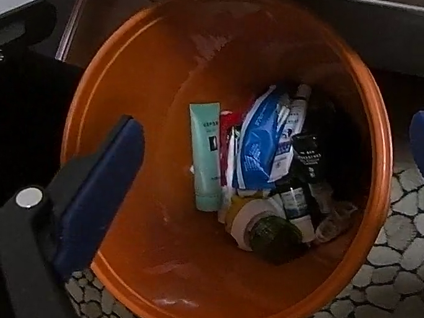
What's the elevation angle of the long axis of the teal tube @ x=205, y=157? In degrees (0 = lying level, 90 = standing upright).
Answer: 13 degrees
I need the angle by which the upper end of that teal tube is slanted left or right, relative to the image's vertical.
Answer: 2 degrees left
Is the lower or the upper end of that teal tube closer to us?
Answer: The upper end
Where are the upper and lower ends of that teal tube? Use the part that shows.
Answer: x=204, y=102 and x=208, y=212
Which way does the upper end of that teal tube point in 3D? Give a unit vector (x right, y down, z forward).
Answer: (-0.02, -0.99, -0.15)
